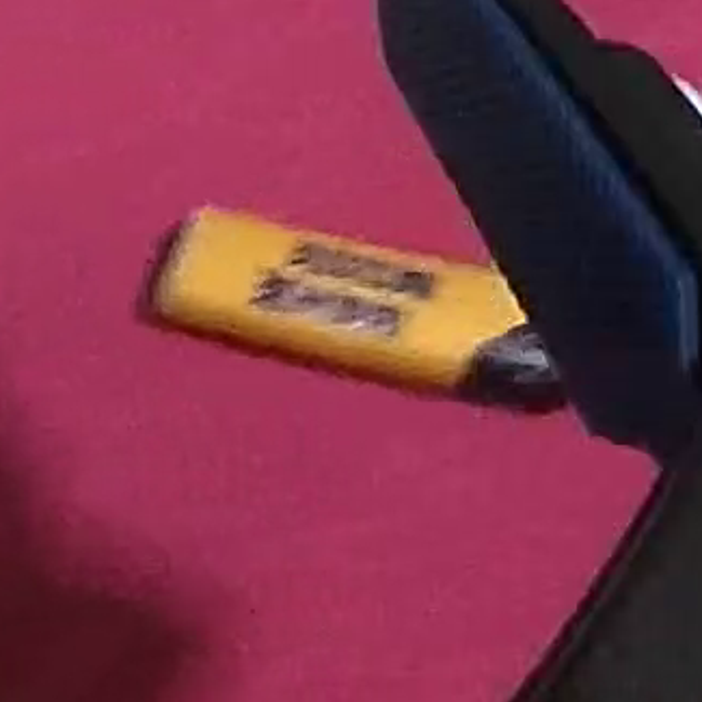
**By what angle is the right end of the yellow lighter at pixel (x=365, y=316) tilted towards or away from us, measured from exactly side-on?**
away by 3 degrees

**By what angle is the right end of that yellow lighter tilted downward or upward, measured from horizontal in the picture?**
down by 16 degrees

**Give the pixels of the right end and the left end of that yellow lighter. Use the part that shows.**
(x=574, y=368) and (x=158, y=252)

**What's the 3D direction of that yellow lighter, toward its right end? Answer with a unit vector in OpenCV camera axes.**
[0.94, 0.33, 0.05]

